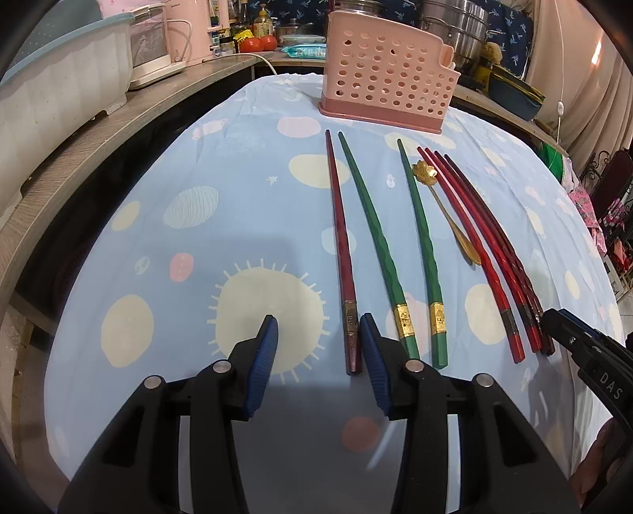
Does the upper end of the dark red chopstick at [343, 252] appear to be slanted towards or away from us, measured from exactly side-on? Away.
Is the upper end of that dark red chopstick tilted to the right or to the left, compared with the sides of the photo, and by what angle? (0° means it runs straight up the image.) 6 degrees left.
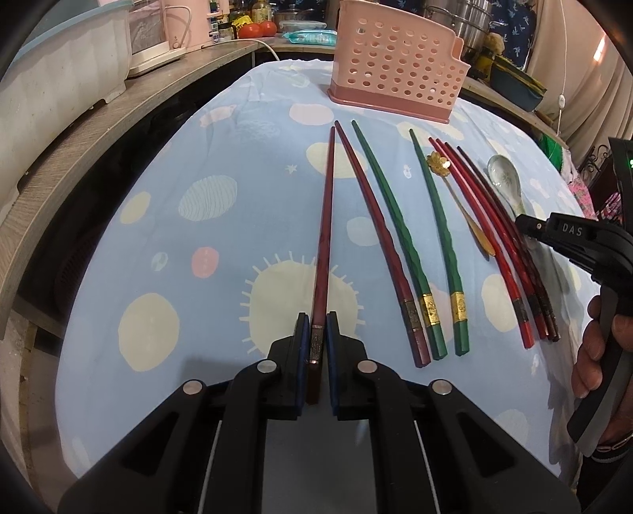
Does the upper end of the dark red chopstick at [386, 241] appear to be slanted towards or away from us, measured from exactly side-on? Away.
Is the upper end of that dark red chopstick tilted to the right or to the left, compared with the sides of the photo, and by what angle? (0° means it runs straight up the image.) 20 degrees left.
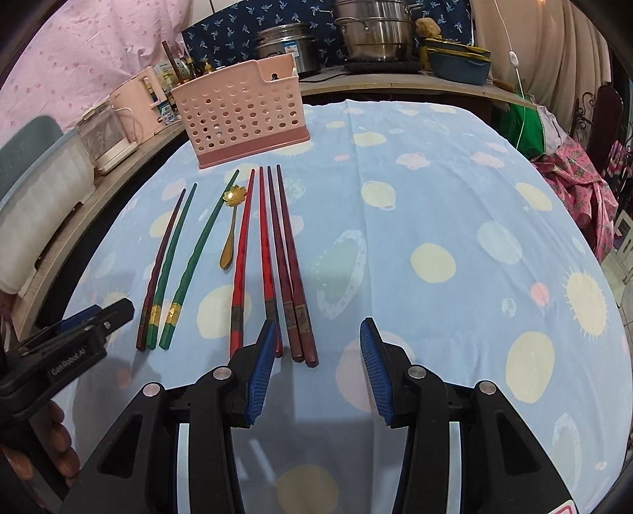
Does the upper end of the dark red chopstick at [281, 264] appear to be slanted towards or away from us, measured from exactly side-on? Away.
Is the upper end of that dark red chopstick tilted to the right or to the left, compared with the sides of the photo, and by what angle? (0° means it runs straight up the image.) 9 degrees left.
